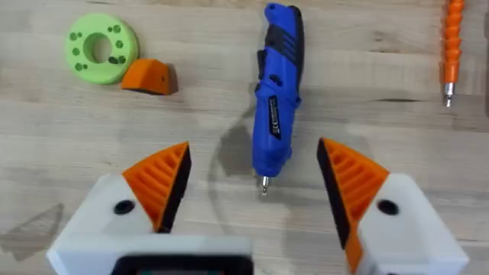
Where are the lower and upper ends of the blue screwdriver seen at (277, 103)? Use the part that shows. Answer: (264, 195) and (290, 4)
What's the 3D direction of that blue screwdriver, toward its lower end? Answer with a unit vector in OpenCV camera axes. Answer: x=-0.13, y=0.99, z=0.03
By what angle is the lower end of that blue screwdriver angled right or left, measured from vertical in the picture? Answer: left by 8°
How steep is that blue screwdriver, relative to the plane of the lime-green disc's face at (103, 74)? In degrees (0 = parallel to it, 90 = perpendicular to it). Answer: 3°
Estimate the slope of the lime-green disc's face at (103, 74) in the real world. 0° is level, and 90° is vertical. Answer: 0°
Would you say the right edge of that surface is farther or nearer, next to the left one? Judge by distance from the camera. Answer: nearer
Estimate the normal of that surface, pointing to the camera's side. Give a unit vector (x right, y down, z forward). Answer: x=-0.07, y=0.07, z=-1.00
